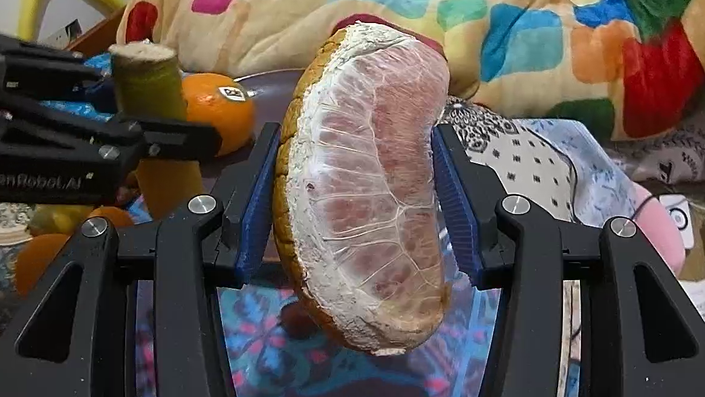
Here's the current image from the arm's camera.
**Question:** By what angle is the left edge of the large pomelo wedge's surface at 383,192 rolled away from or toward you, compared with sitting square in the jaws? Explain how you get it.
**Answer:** Normal (right, down, forward): [0.48, -0.21, -0.85]
Line between the fingertips: [1.00, 0.00, 0.00]
Result: 29 degrees toward

